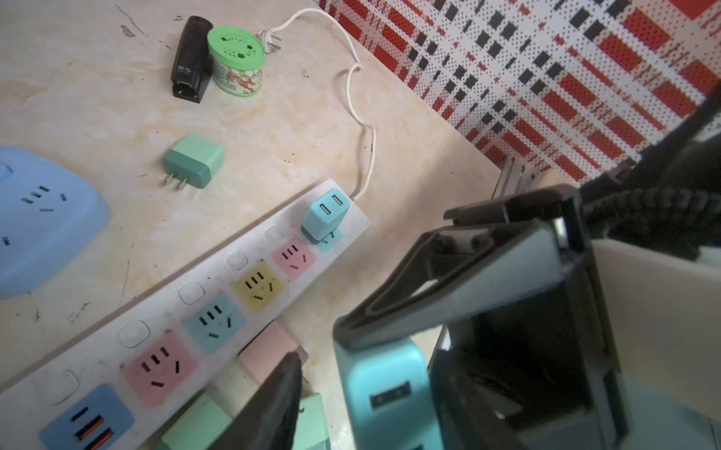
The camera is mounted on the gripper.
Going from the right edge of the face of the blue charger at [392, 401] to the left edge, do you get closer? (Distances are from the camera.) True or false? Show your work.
Normal (right, down, forward): x=0.15, y=-0.03, z=-0.99
Result: true
